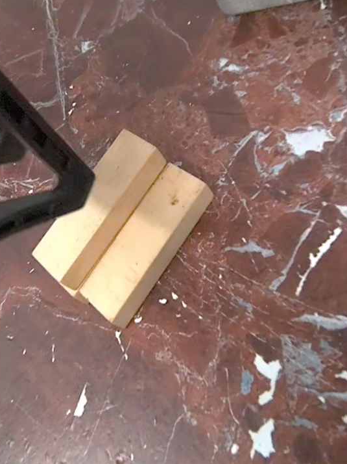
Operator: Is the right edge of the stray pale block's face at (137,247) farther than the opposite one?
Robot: No.
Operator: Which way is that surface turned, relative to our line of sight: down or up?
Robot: Up.
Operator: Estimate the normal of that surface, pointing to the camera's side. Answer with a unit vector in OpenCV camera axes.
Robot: x=-0.35, y=-0.36, z=-0.86
